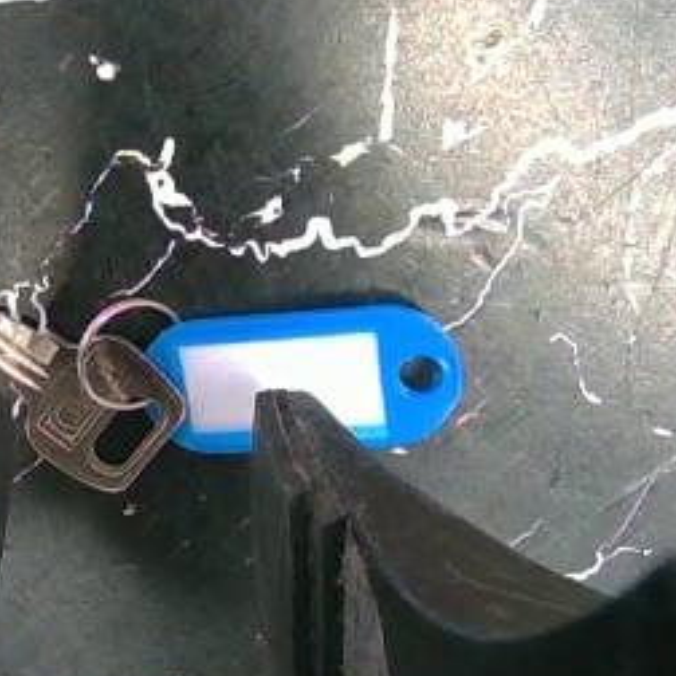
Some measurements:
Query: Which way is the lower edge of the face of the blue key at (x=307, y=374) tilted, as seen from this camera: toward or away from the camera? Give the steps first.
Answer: Normal (right, down, forward): x=-0.08, y=0.33, z=-0.94
Result: Away.
